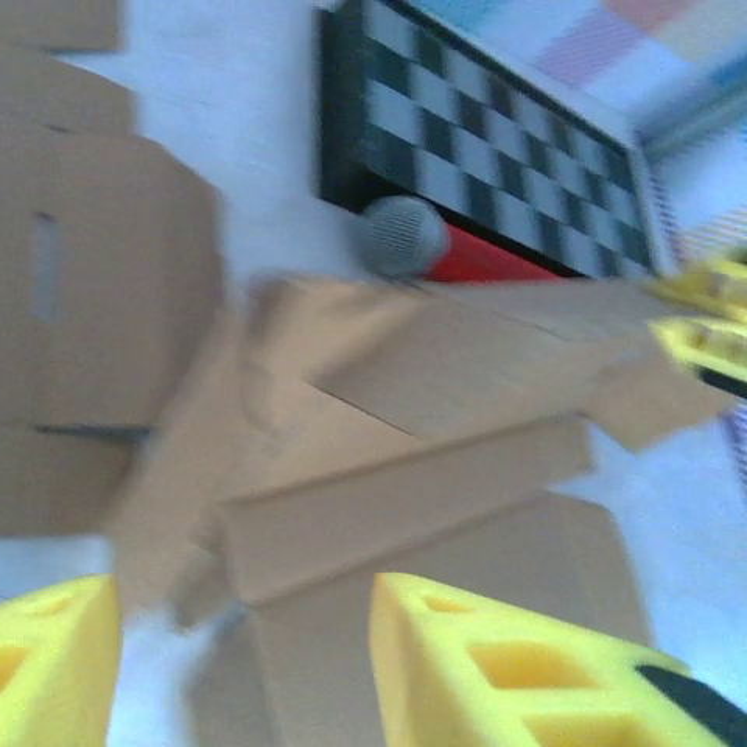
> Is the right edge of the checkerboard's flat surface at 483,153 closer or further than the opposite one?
Further.
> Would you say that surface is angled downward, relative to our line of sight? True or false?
False.
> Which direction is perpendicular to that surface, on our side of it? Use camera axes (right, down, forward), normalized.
x=0.66, y=-0.29, z=-0.70
